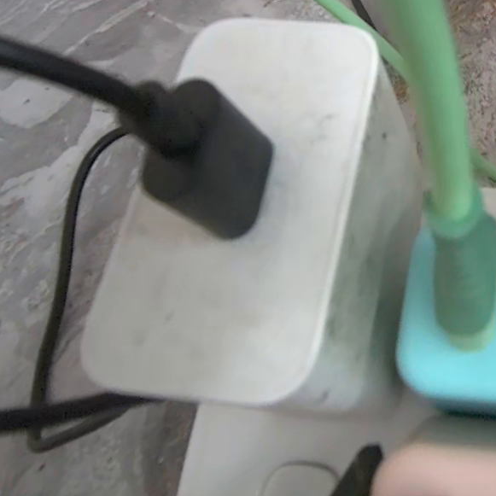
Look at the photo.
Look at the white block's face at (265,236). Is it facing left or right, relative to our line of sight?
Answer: left
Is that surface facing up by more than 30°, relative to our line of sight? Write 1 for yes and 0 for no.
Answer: 0
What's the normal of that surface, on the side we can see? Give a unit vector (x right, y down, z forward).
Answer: x=-0.39, y=-0.27, z=-0.88
